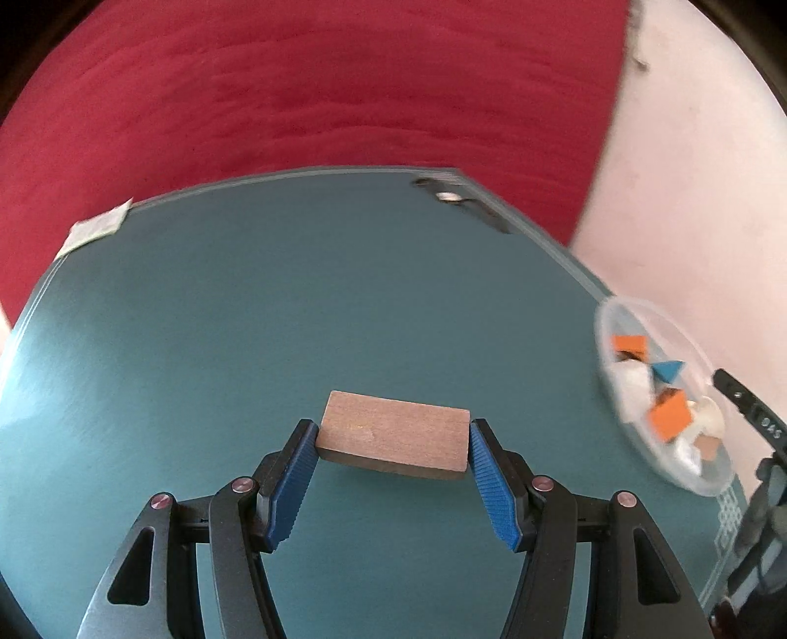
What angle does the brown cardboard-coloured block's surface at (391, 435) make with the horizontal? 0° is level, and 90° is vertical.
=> 12°
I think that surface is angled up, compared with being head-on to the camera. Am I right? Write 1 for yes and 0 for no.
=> 1
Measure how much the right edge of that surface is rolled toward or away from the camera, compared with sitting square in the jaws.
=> toward the camera by 4°
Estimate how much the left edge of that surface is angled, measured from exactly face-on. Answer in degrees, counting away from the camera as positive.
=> 4
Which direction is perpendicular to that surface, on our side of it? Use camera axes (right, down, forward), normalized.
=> [-0.06, -0.68, -0.73]
